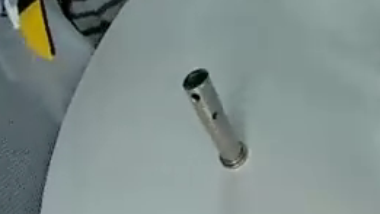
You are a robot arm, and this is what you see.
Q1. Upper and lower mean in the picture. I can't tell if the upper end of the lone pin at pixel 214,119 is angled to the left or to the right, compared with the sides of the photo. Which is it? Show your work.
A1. Ends: upper 192,71; lower 239,165
Result: To the left

